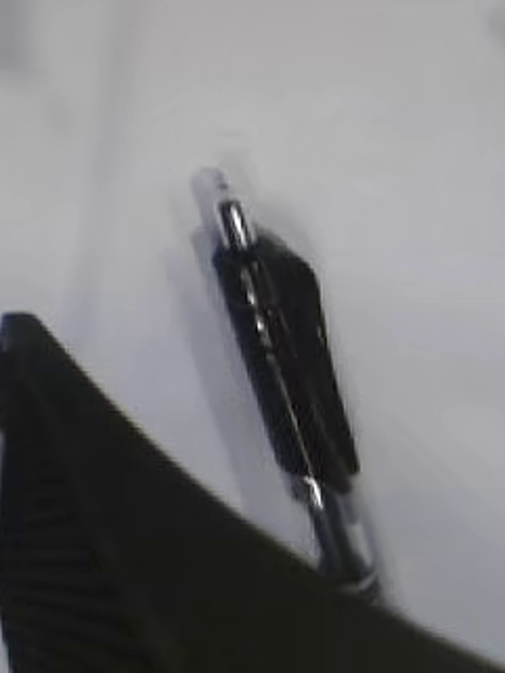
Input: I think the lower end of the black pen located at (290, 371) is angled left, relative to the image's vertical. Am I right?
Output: No.
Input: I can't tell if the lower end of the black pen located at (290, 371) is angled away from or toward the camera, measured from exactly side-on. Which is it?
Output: Away.
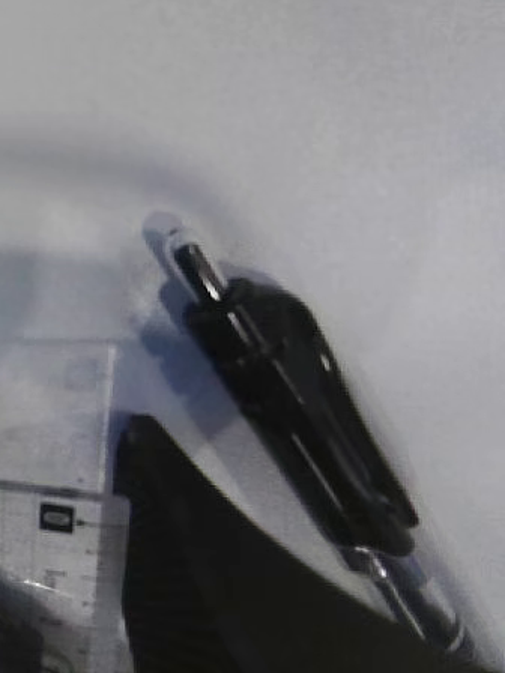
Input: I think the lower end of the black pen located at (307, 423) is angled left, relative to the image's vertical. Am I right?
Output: No.
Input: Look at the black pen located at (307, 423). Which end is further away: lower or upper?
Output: Lower.
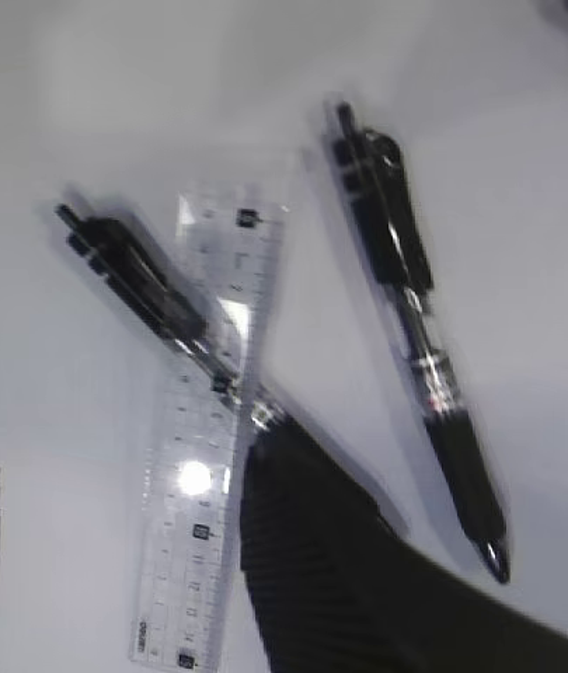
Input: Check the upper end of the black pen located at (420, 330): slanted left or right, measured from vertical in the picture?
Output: Left.
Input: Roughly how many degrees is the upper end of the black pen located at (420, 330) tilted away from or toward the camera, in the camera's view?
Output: Toward by 15°.
